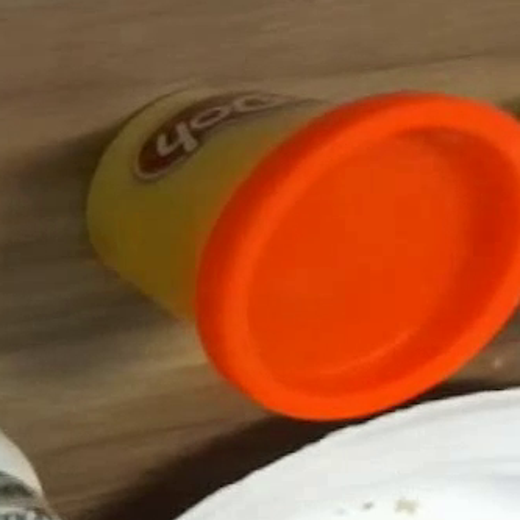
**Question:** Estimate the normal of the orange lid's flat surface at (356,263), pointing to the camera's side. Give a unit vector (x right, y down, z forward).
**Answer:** x=0.54, y=0.32, z=-0.78

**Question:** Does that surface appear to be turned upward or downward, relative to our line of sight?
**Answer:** Downward.

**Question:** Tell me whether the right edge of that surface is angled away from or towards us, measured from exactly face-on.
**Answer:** Away from us.

